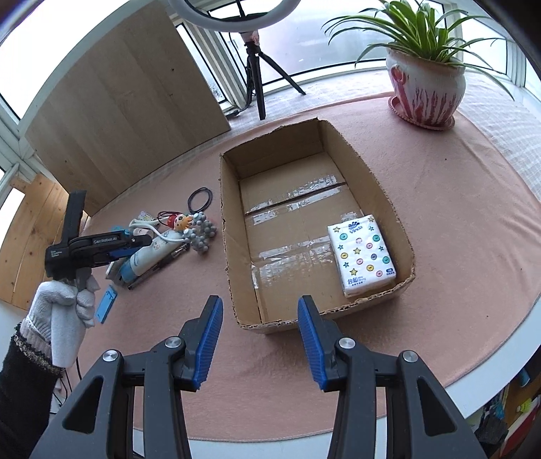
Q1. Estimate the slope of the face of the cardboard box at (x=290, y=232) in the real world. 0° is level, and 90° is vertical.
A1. 0 deg

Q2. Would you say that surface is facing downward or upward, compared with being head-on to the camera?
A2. upward

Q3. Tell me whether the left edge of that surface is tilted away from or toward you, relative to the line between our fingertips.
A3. away from me

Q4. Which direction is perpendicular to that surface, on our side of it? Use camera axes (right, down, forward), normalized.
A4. [-0.29, -0.51, -0.81]

